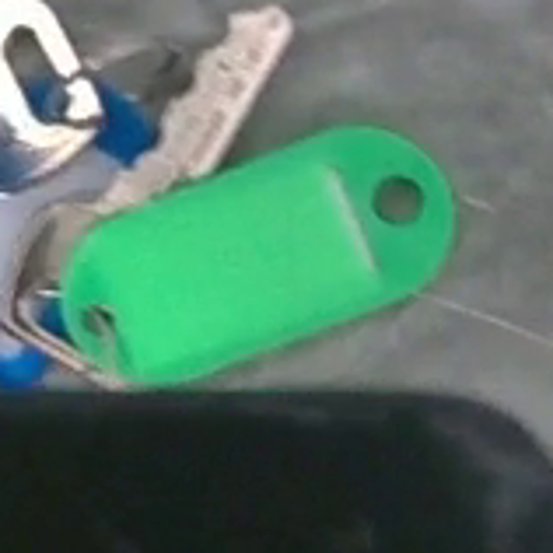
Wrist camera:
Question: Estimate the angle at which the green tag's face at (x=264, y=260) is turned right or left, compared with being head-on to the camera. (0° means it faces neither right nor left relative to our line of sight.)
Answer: 6 deg right

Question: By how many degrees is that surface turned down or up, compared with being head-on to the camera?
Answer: 4 deg down

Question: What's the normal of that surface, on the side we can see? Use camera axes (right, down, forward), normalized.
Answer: x=0.11, y=0.08, z=-0.99

